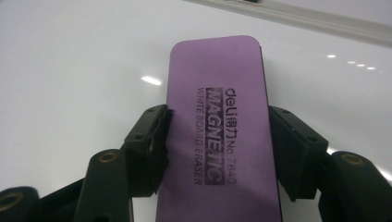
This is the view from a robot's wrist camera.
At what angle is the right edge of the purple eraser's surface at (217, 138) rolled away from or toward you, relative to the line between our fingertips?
9° toward me

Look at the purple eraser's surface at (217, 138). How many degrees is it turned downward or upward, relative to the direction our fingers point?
37° upward

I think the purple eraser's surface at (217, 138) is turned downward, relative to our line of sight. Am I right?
no

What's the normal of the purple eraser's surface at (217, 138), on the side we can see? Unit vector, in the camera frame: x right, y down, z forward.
(-0.15, -0.32, -0.94)

